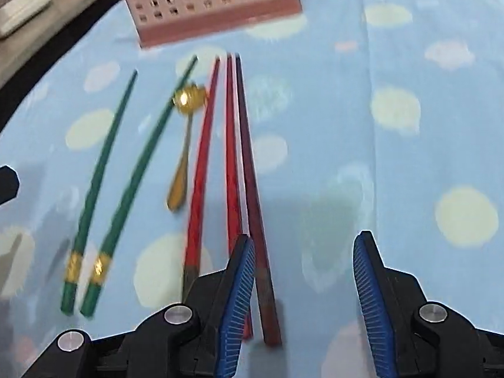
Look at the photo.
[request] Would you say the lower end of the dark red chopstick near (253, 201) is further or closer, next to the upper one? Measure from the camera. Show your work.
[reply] Ends: lower (274, 346); upper (237, 55)
Axis, upper to lower (right, down, forward): (0.09, 0.76, -0.64)
Result: Closer
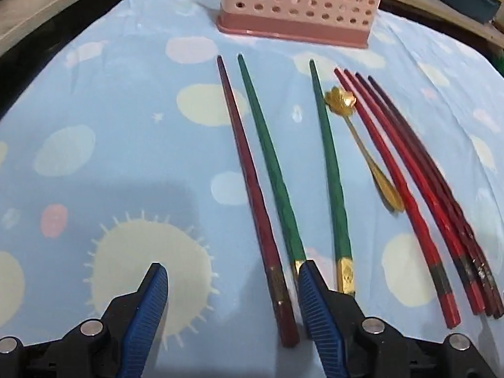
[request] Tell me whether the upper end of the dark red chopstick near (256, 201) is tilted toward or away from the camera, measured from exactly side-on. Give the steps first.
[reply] Ends: upper (218, 56); lower (291, 346)
Axis, lower to upper (right, down, forward): (-0.20, -0.80, 0.57)
Result: Away
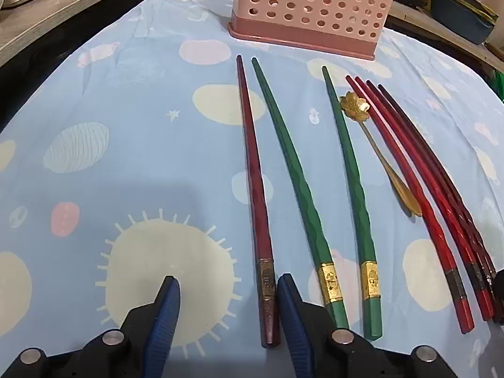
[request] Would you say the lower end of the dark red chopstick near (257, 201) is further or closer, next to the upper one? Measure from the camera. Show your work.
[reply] Ends: lower (271, 347); upper (238, 55)
Axis, upper to lower (right, down, forward): (0.08, 0.79, -0.61)
Result: Closer
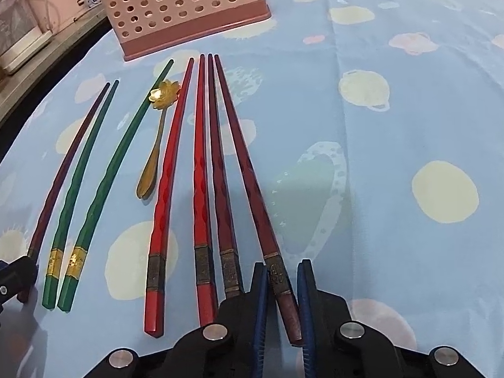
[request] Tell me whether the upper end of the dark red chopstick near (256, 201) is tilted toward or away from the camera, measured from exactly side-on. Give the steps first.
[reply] Ends: upper (216, 55); lower (300, 346)
Axis, lower to upper (right, down, forward): (-0.21, -0.73, 0.65)
Result: Away
